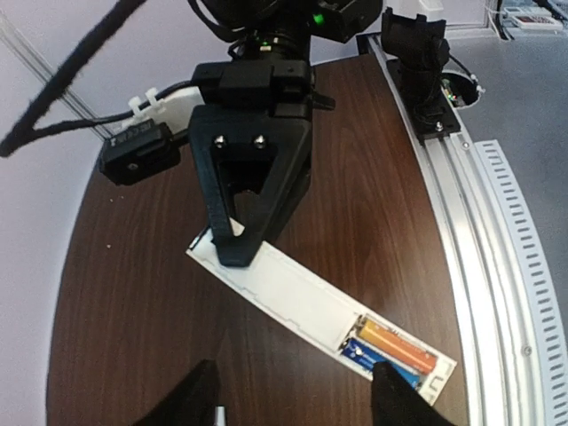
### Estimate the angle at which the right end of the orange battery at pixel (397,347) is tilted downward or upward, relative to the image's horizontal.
30° downward

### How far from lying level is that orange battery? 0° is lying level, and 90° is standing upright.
12°

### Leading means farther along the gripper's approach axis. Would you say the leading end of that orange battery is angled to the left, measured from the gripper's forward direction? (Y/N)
Y

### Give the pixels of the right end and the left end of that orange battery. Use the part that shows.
(434,368) and (360,325)

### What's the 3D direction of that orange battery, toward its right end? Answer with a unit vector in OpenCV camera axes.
x=0.82, y=0.48, z=-0.32

